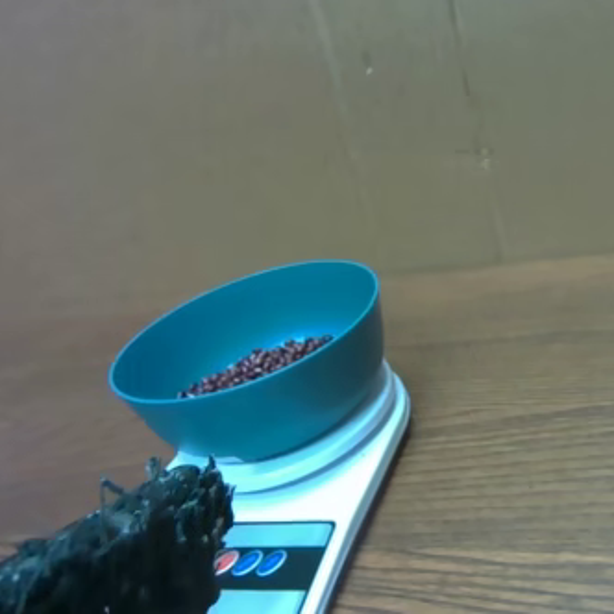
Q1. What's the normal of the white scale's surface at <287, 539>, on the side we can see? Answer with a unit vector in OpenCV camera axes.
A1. [-0.34, -0.82, -0.46]

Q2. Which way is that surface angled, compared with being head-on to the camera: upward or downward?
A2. upward

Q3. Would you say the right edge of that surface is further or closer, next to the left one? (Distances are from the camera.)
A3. closer

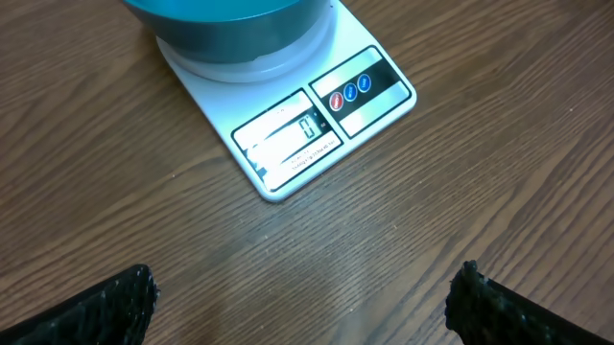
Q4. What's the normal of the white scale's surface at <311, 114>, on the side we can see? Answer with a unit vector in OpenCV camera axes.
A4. [0.10, -0.20, -0.97]

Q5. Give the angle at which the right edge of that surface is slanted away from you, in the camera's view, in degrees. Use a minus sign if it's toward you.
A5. 7

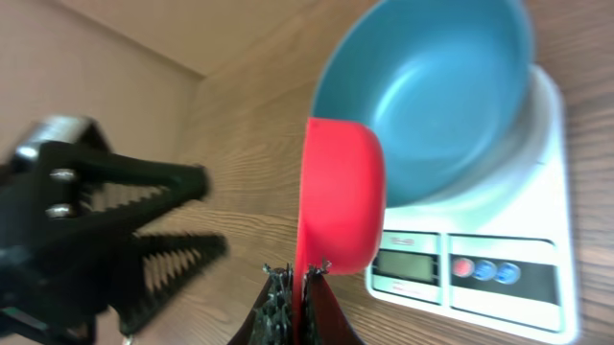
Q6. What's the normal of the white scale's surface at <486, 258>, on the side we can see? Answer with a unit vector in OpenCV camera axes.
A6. [-0.74, -0.14, -0.66]

